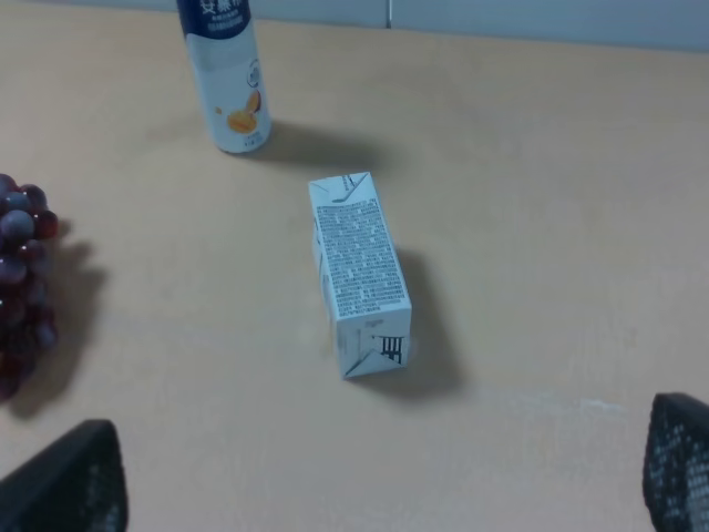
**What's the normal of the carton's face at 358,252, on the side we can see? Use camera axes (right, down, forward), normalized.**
(0.00, -0.64, -0.77)

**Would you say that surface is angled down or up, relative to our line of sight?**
up

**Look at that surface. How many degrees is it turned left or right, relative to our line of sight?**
0°

